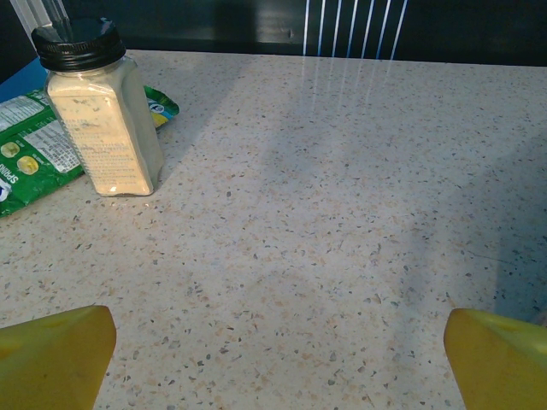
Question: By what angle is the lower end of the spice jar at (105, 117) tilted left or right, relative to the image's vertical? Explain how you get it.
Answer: Ends: lower (138, 197); upper (65, 20)
Result: 22 degrees right

